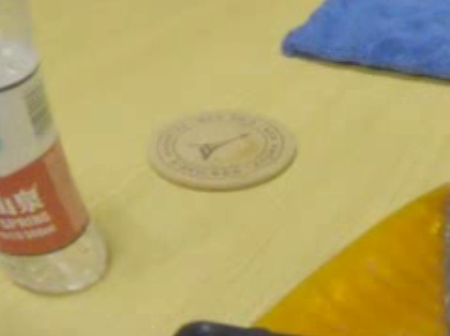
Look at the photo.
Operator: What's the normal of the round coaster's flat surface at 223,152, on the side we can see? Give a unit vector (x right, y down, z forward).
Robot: x=-0.12, y=-0.78, z=-0.61
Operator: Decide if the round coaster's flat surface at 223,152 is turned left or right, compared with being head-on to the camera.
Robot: Left
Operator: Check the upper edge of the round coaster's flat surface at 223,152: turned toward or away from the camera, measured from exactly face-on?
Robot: Away
